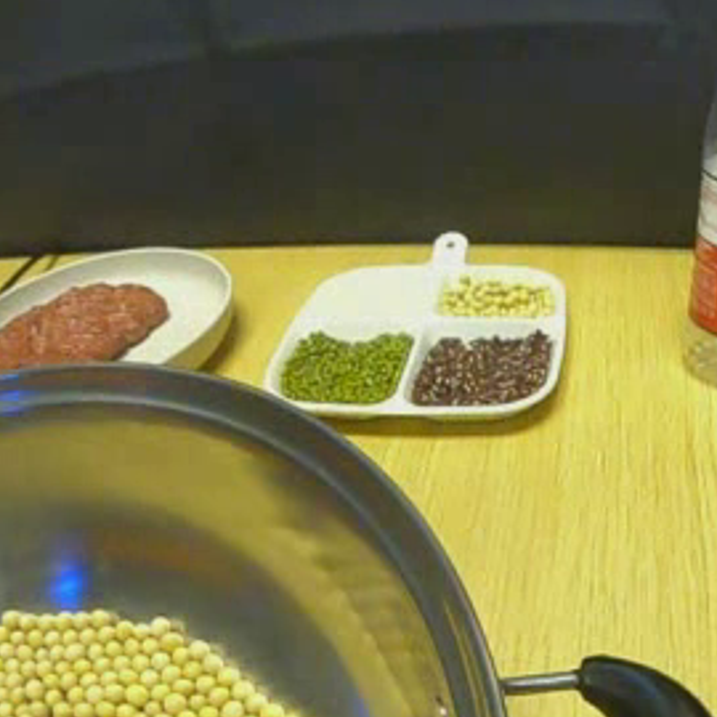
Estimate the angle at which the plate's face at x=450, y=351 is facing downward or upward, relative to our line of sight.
Upward by 54°.
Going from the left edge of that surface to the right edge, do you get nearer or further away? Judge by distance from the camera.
Nearer.
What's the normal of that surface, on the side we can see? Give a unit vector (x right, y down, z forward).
[-0.17, -0.80, -0.57]
